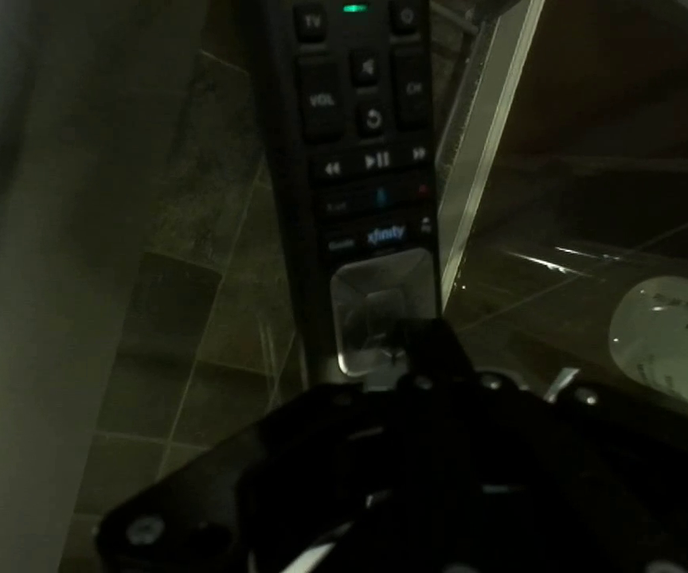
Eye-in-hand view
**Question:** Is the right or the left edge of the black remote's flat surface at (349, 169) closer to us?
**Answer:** The left edge.

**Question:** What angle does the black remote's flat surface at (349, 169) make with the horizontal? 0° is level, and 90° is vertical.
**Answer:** 3 degrees.

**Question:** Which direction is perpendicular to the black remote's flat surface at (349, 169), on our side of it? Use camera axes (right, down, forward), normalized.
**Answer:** x=0.39, y=0.22, z=-0.89

